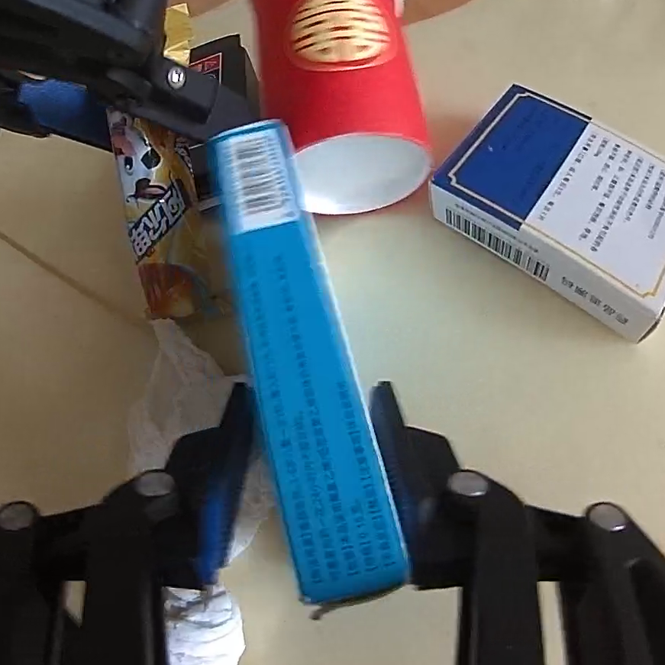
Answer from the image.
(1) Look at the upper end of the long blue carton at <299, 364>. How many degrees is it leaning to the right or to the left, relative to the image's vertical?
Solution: Left by 13°
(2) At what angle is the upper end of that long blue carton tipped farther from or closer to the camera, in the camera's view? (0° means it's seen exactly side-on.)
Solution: Farther by 23°
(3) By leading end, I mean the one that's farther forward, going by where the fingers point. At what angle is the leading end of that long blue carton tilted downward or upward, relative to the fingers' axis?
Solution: Up by 48°
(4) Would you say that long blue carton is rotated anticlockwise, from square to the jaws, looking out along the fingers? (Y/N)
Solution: Y
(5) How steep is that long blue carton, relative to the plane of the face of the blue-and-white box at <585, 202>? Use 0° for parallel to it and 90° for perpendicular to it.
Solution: 4°
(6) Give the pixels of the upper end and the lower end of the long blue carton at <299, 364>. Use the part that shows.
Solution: <245, 124> and <358, 601>
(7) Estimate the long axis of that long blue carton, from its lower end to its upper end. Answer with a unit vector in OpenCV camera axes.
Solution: (-0.24, -0.91, 0.34)
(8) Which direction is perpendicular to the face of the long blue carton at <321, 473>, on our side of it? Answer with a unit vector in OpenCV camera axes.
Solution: (-0.13, -0.35, -0.93)
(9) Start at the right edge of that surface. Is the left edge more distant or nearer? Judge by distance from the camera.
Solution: More distant
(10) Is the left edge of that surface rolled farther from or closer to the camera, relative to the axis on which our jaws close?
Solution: Farther
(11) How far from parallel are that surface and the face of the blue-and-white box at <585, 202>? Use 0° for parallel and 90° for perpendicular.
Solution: 6°
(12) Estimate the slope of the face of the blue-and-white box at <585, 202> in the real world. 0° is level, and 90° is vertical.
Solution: 1°
